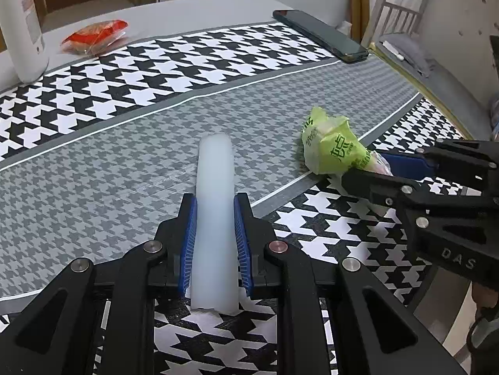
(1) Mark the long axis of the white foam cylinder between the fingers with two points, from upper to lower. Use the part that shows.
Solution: x=214, y=134 and x=215, y=315
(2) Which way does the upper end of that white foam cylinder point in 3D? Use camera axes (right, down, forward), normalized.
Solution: [-0.09, -0.85, 0.53]
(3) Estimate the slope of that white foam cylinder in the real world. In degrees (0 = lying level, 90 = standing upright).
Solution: 2°
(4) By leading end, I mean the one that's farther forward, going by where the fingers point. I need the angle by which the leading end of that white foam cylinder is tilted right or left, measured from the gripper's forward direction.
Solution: 0°
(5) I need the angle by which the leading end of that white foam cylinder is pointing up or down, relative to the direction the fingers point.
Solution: up by 31°
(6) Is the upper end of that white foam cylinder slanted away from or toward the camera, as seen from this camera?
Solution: away
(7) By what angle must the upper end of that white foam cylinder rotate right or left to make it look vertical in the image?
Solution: 0°
